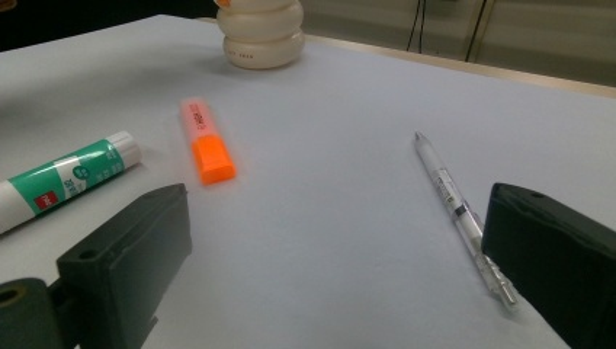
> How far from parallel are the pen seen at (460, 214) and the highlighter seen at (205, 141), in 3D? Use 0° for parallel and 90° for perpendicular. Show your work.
Ends: upper (417, 132); lower (510, 310)
Axis, lower to upper (right, down, forward): x=-0.02, y=-0.64, z=0.77
Other ends: upper (189, 98); lower (220, 182)
Other axis, lower to upper: x=-0.41, y=-0.58, z=0.70
Result: 23 deg
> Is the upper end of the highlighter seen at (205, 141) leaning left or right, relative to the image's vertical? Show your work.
Ends: upper (189, 98); lower (220, 182)
Result: Left
